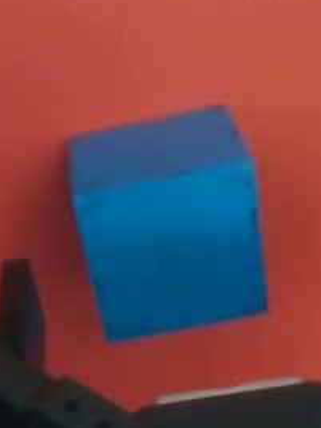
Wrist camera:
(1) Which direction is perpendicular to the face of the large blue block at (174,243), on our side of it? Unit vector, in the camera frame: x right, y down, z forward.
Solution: (0.06, 0.46, -0.89)
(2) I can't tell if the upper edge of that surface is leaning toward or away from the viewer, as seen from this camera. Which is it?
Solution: toward the viewer
